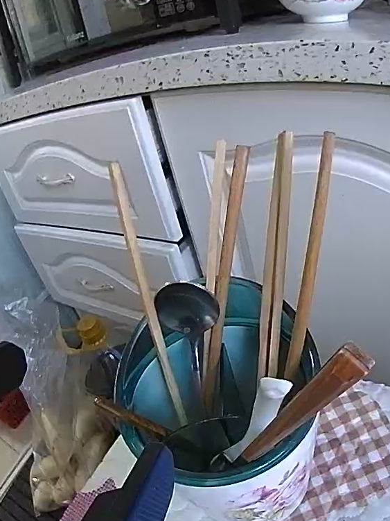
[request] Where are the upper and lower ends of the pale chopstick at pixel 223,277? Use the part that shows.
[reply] 244,146 and 207,411
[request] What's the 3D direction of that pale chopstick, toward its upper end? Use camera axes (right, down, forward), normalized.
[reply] [0.11, -0.97, -0.19]
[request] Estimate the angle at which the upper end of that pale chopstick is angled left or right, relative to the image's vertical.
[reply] 8° right
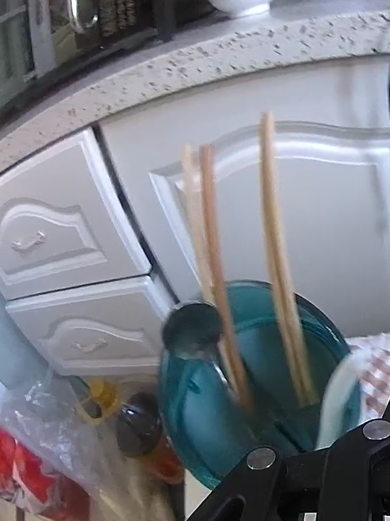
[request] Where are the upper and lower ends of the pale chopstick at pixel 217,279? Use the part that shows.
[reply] 208,145 and 248,411
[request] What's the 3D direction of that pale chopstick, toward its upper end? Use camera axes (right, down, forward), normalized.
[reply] [-0.15, -0.98, -0.13]
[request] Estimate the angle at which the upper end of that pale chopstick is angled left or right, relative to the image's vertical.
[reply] 9° left
